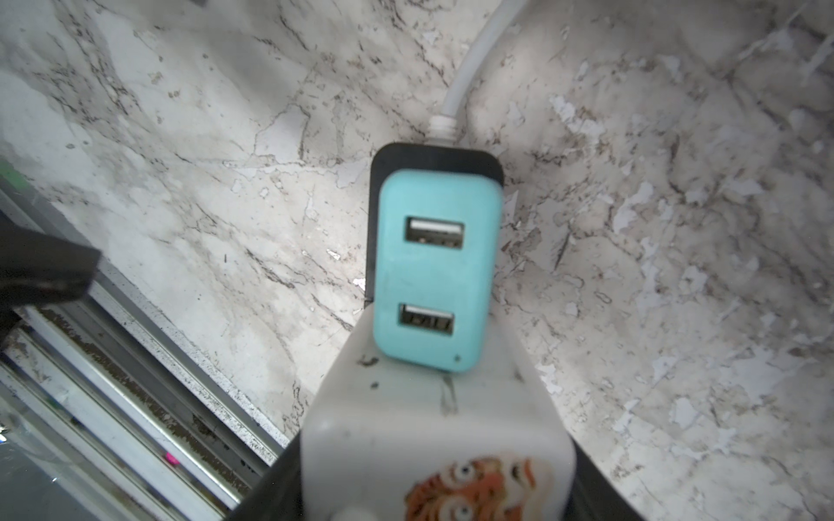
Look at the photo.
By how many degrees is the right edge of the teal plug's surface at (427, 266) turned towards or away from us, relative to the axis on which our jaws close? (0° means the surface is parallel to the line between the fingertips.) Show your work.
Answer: Normal (right, down, forward): (-0.19, 0.15, -0.97)
Line between the fingertips: (1.00, 0.01, -0.01)
Result: 10 degrees towards
